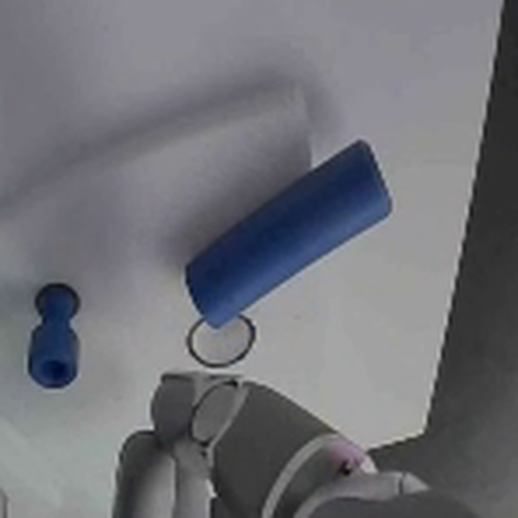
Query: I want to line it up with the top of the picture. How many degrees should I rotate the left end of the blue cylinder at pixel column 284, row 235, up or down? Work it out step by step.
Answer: Ends: left column 196, row 306; right column 378, row 170
Result: Turn it 37° up
